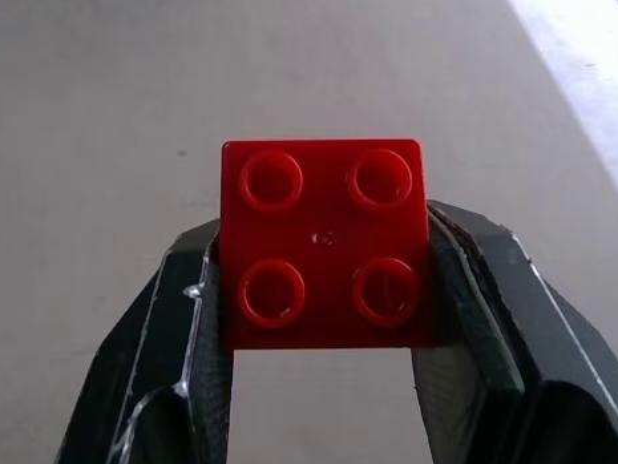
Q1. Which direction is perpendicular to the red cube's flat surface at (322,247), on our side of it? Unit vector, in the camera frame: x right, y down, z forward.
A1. x=0.01, y=-0.10, z=-0.99

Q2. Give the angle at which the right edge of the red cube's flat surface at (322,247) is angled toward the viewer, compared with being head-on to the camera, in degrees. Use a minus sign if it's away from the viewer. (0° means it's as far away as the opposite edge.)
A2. -2

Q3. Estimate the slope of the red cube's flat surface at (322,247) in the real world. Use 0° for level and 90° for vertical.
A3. 18°

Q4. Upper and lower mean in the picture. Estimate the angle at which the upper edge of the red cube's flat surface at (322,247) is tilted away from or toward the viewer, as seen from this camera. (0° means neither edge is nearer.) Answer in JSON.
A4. {"direction": "away", "degrees": 4}

